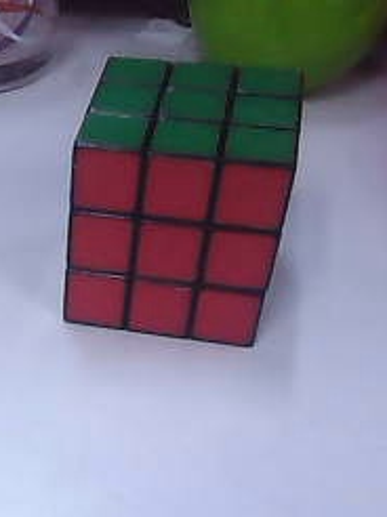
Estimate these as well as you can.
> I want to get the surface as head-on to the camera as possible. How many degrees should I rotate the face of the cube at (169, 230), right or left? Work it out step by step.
Normal (right, down, forward): [-0.09, 0.52, -0.85]
Result: turn it right by 7 degrees
